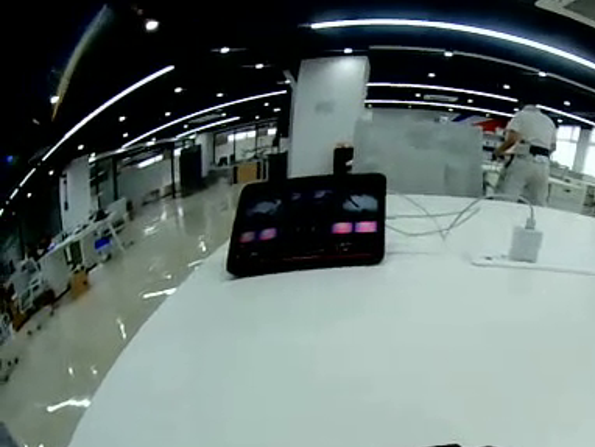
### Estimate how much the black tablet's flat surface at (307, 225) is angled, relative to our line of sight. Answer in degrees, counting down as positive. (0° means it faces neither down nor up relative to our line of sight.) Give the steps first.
Normal (right, down, forward): [-0.21, -0.47, -0.86]
Result: -28

